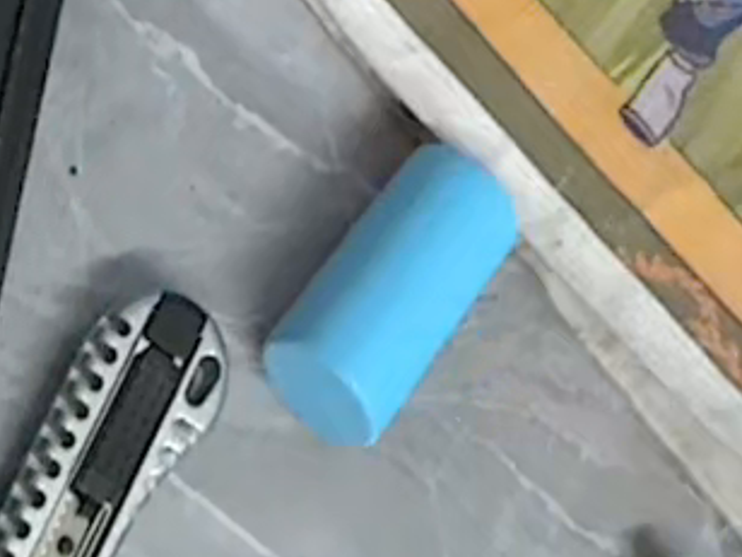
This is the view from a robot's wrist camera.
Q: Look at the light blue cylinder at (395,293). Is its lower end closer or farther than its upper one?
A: Closer.
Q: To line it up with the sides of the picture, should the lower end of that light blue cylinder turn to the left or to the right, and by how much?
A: Turn it right by 35 degrees.
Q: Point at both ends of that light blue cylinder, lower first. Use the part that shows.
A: (304,422) and (483,168)
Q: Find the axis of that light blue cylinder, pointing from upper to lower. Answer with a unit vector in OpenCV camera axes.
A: (-0.55, 0.69, -0.46)
